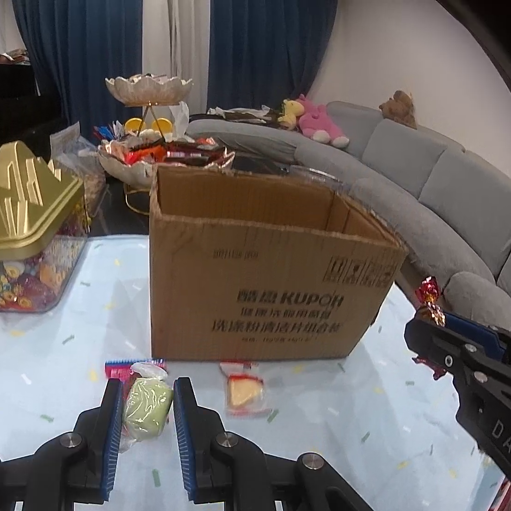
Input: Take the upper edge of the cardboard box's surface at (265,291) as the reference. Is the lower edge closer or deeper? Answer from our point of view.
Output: Deeper.
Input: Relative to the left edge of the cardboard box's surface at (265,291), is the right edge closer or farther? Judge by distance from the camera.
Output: Farther.
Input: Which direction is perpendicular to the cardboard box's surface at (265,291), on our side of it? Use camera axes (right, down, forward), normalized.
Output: (0.24, 0.54, -0.81)
